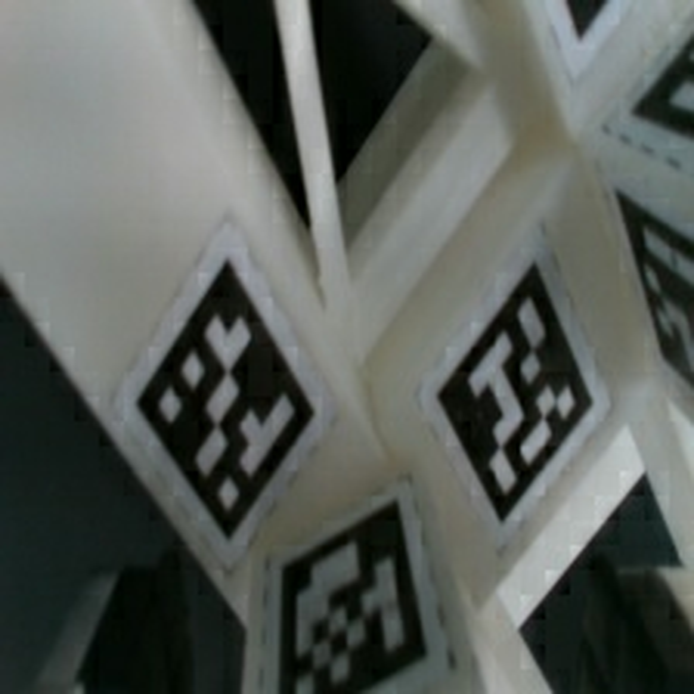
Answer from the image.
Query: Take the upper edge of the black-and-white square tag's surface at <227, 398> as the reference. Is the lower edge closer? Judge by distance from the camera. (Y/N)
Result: N
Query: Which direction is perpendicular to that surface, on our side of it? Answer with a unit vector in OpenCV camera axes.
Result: (0.09, 0.34, -0.94)
